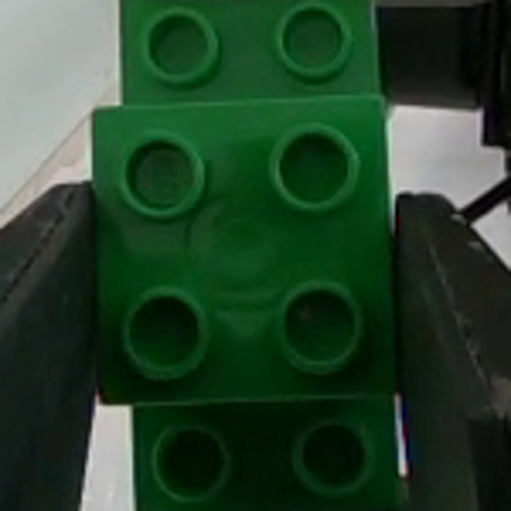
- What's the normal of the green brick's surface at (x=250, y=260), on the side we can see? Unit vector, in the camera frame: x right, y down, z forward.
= [-0.07, 0.13, -0.99]
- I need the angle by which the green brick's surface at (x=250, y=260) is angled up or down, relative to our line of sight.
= down by 7°
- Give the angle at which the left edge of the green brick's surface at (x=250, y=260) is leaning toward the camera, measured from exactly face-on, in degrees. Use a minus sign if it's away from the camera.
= -5
